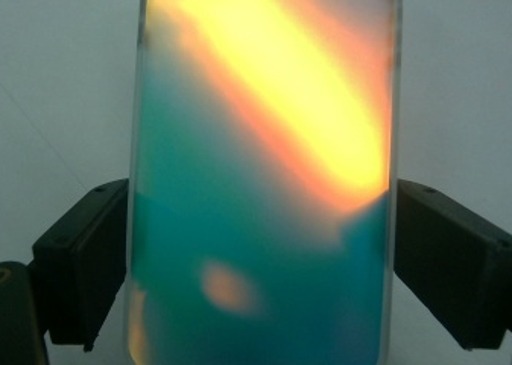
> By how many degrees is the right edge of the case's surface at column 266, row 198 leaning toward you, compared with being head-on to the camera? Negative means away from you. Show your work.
Normal (right, down, forward): x=0.08, y=0.00, z=-1.00
Result: -6
